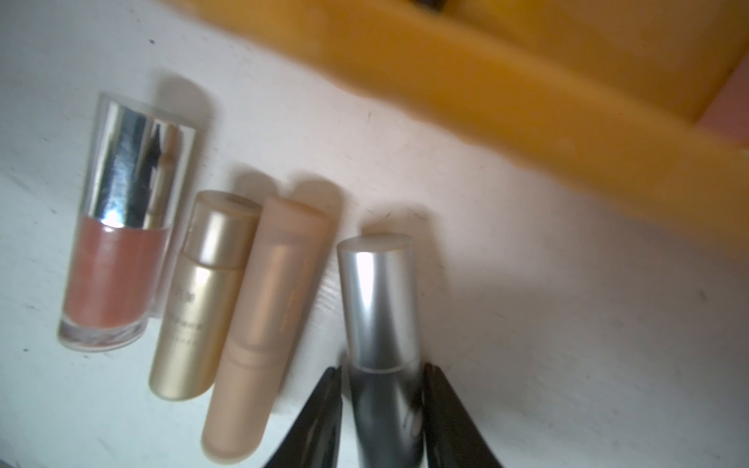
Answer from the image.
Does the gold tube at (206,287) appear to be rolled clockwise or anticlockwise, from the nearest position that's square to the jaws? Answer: clockwise
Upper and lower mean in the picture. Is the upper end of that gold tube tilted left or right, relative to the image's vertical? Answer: right
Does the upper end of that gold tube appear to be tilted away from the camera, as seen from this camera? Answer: nope
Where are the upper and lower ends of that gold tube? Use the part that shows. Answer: (232,194) and (174,400)
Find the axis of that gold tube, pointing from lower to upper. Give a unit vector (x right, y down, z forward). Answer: [0.38, -0.90, -0.20]
